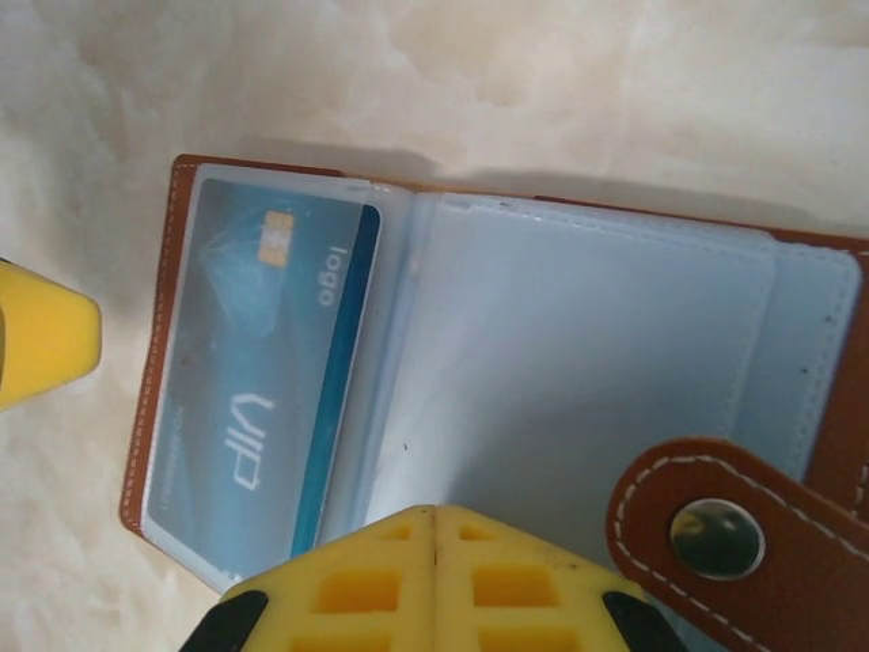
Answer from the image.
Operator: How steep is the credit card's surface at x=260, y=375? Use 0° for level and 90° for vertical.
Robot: 2 deg.
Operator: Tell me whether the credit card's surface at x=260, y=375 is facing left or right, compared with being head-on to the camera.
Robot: Left.
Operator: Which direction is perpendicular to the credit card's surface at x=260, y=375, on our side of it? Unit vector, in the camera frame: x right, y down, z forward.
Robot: [-0.51, -0.02, -0.86]
